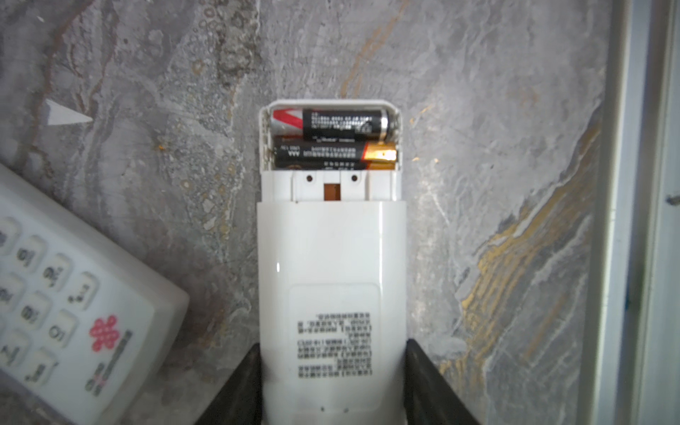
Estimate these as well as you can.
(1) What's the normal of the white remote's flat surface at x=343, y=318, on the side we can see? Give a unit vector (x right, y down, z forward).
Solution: [0.05, 0.00, -1.00]
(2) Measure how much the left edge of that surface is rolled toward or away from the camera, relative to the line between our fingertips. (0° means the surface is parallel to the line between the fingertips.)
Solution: 1 degree toward.
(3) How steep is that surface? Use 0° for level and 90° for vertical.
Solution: 2 degrees.
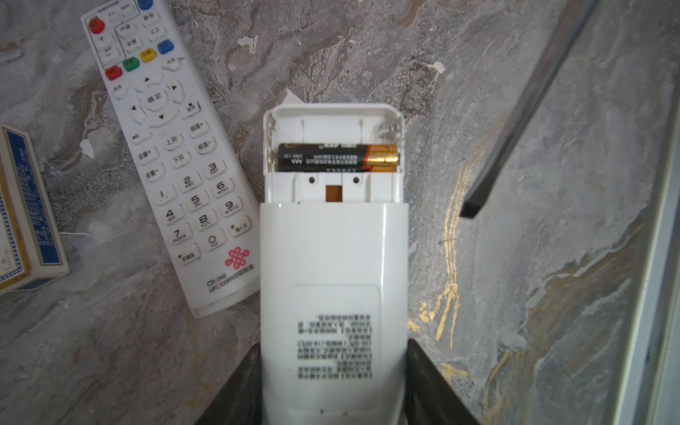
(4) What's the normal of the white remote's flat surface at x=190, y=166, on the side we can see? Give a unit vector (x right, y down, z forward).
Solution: [0.00, -0.18, -0.98]
